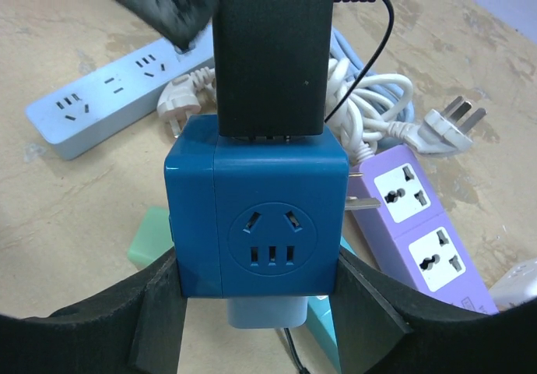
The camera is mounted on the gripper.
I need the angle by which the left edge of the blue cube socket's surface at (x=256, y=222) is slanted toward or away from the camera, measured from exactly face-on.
Toward by 1 deg.
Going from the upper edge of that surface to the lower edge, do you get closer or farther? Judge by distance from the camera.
Farther.
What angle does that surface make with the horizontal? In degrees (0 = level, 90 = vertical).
53 deg.
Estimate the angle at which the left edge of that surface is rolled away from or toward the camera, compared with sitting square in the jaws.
Toward by 2 deg.
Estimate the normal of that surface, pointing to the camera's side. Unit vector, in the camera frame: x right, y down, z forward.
[0.05, 0.45, -0.89]
